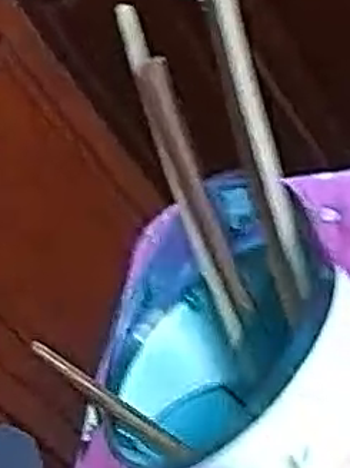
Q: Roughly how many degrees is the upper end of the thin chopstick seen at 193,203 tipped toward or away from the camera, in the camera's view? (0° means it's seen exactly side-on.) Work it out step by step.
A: Ends: upper 145,60; lower 248,344
Axis, lower to upper (right, down, forward): [-0.37, -0.92, -0.15]
Result: 7 degrees toward.
